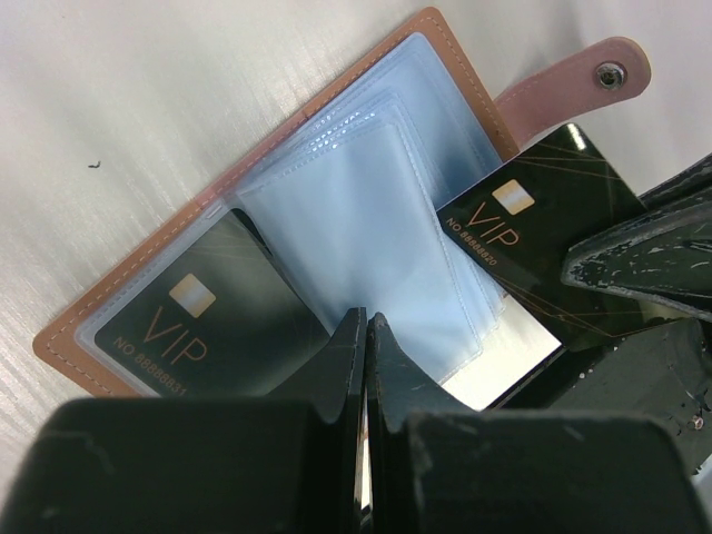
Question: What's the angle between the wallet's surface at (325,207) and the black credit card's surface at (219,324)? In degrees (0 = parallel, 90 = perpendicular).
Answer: 2 deg

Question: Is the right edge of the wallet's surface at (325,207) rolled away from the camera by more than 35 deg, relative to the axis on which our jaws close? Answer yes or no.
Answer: no

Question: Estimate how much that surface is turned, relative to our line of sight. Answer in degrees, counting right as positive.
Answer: 18

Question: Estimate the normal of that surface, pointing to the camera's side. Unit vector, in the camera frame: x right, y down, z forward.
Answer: (0.37, 0.16, -0.92)

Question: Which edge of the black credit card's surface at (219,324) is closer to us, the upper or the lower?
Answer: the upper edge

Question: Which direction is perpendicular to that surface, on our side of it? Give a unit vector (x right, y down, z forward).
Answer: (0.40, 0.15, -0.90)

